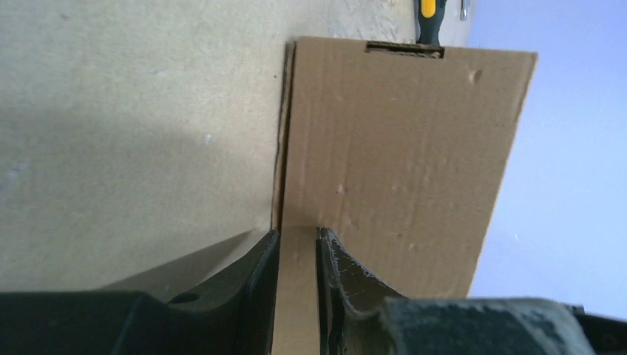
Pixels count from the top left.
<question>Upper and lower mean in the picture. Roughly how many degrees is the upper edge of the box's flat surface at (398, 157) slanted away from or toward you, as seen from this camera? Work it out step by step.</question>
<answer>Normal (right, down, forward): [-0.39, 0.24, -0.89]
Result: toward me by 11 degrees</answer>
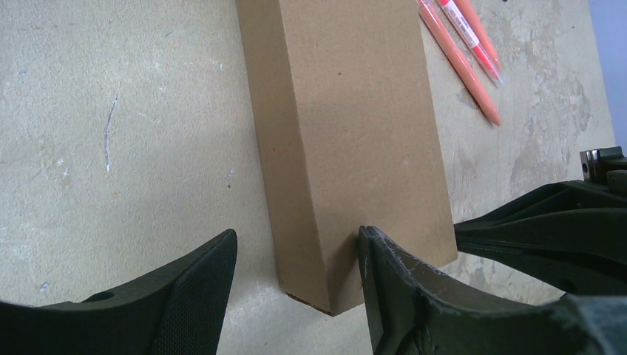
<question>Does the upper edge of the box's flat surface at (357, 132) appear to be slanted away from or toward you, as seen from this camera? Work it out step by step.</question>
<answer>Normal (right, down, forward): [0.49, -0.07, -0.87]
Result: away from me</answer>
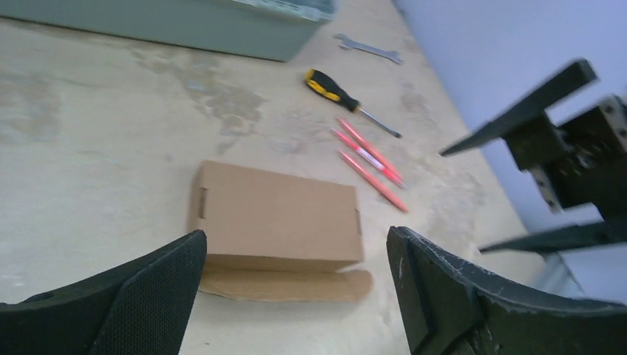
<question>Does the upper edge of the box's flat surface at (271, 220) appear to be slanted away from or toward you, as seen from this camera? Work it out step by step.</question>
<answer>Normal (right, down, forward): [0.50, -0.40, -0.77]
Result: away from me</answer>
